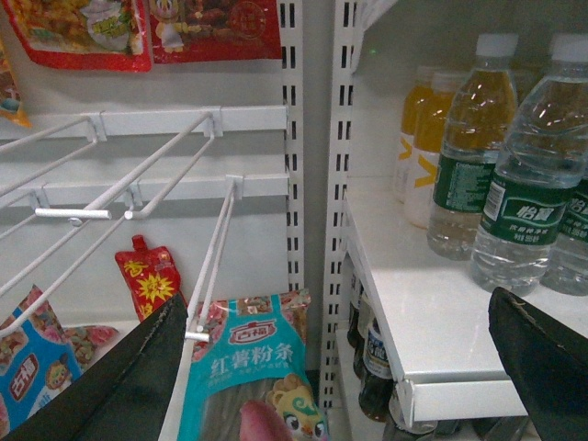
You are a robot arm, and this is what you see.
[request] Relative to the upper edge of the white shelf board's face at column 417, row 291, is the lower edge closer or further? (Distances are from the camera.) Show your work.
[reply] Normal (right, down, forward): x=-0.03, y=-0.88, z=-0.47
Result: closer
